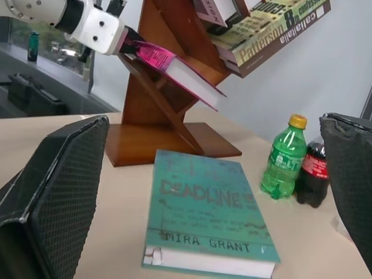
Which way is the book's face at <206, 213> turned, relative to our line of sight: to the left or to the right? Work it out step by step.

Normal (right, down, forward): (0.19, -0.90, -0.39)
Result: Right.

